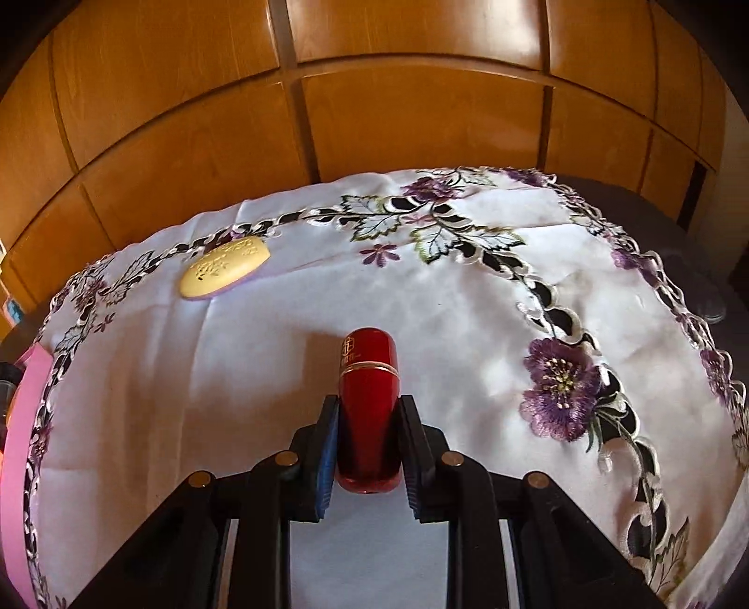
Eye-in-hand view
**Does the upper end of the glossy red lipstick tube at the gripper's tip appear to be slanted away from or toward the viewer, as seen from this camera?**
Away from the viewer

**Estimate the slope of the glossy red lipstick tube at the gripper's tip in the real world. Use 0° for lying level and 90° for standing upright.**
2 deg

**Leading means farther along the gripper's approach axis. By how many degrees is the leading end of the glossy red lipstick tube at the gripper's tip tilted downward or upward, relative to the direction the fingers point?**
Upward by 37 deg

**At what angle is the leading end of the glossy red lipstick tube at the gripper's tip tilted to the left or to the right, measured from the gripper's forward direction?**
To the right by 3 deg

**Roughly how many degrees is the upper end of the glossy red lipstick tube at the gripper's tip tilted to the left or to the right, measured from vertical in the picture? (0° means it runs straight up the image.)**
To the right by 2 deg

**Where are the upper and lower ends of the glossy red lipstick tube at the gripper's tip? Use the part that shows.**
<372, 327> and <365, 493>

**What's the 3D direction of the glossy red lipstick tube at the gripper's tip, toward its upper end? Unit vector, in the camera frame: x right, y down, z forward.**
x=0.02, y=-0.73, z=0.68

